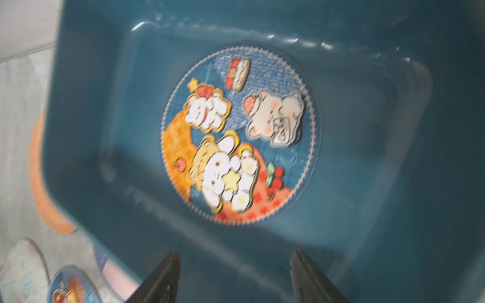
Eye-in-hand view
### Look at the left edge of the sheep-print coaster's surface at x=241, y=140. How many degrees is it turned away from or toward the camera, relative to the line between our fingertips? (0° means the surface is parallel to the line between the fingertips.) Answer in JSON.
{"direction": "away", "degrees": 22}

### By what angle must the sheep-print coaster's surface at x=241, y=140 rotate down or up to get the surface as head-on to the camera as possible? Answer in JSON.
{"turn": "down", "degrees": 3}

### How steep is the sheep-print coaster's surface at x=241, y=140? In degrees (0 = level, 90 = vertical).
1°

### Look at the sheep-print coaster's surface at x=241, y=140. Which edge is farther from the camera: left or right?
left

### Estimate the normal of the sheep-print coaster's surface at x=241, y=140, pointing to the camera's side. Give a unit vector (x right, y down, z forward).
(-0.35, 0.00, -0.94)

